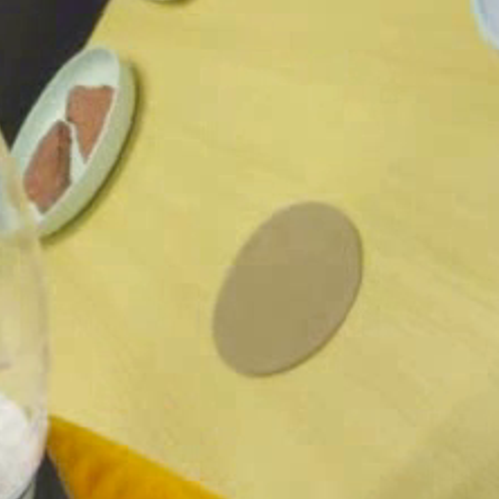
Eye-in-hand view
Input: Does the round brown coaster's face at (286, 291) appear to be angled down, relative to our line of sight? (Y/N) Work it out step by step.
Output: Normal (right, down, forward): x=-0.64, y=-0.43, z=-0.64
Result: N
